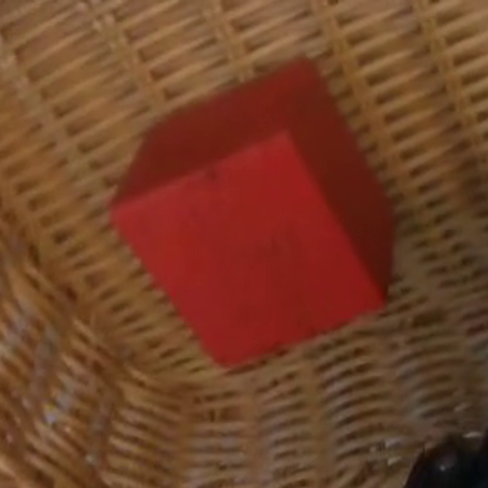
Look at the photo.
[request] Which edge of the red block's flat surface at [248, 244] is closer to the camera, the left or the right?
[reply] the right edge
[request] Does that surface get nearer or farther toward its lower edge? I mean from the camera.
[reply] farther
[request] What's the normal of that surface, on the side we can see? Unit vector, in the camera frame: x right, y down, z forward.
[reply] (-0.17, 0.47, -0.86)
